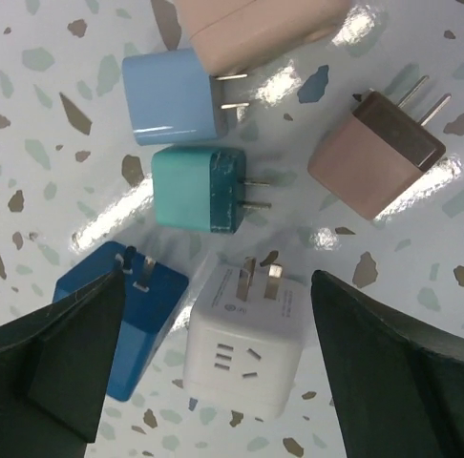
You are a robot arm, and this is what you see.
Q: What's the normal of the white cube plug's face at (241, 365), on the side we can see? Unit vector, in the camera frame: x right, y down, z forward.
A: [-0.22, 0.37, -0.90]
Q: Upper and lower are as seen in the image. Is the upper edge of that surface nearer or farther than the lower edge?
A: Nearer.
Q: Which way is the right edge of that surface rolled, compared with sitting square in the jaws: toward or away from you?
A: Toward.
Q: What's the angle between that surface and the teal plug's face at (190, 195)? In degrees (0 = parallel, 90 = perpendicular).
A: 2°.
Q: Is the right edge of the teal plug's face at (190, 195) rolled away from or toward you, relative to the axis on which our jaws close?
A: Toward.
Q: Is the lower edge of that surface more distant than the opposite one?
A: Yes.
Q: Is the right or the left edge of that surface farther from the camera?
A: Left.
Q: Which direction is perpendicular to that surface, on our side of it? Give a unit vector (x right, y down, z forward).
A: [-0.25, 0.36, -0.90]
